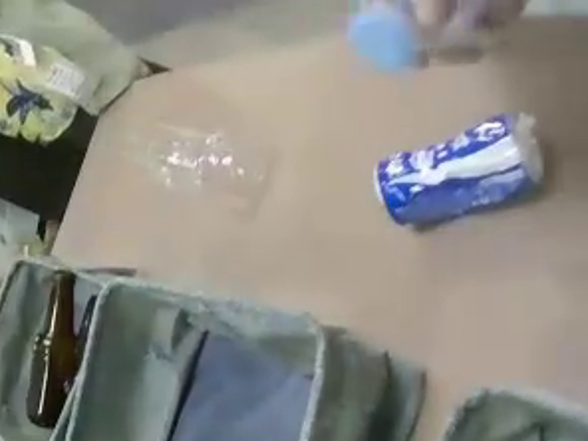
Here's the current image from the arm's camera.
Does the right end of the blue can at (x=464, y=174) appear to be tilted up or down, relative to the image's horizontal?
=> up
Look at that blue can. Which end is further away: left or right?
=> the left end
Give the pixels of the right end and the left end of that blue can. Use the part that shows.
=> (x=544, y=146) and (x=383, y=203)
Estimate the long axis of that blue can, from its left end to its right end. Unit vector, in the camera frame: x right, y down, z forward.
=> (0.71, -0.31, -0.63)
